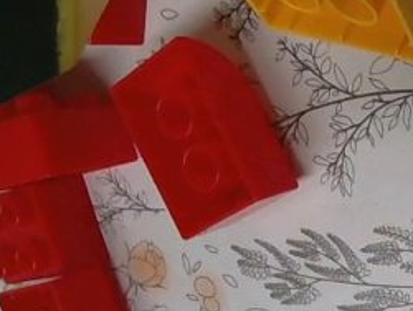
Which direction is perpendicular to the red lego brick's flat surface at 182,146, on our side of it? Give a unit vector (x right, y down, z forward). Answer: x=-0.65, y=0.12, z=-0.75
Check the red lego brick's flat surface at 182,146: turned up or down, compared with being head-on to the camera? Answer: Down
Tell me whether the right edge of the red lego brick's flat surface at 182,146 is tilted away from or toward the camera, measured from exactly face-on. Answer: Toward
